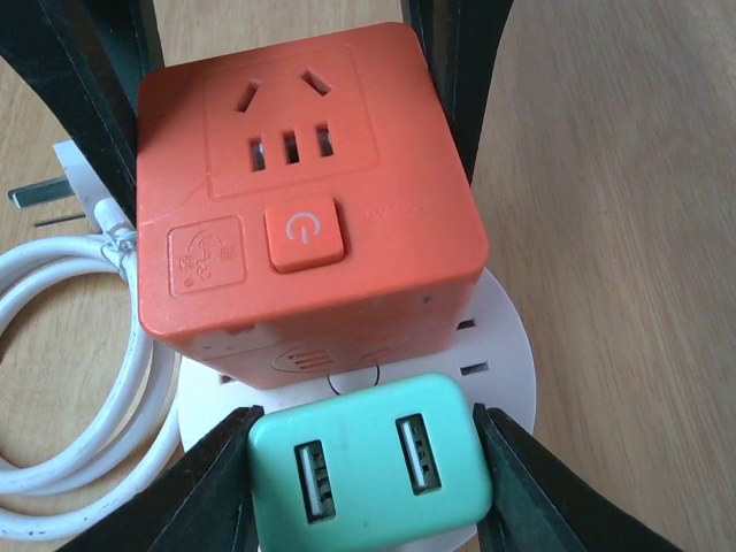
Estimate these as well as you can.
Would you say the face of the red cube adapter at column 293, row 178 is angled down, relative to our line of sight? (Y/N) N
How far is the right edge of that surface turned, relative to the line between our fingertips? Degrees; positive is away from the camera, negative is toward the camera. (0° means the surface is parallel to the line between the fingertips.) -3
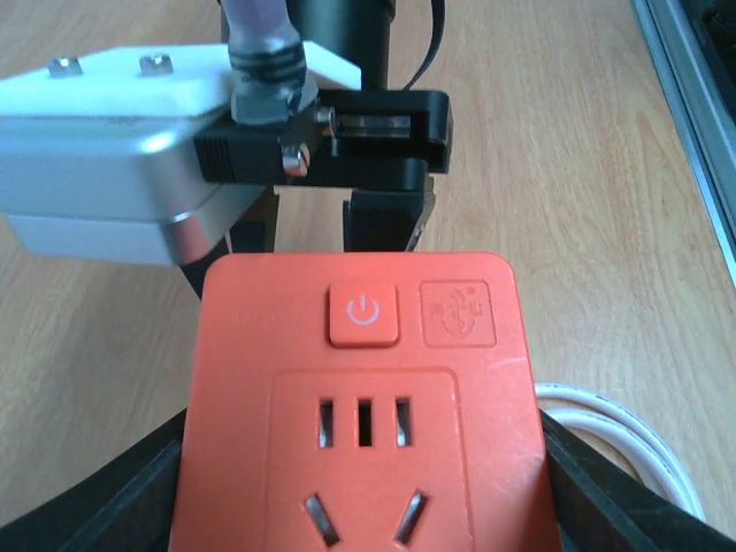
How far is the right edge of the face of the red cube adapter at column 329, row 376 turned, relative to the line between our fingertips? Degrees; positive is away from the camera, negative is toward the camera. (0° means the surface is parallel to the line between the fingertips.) 2
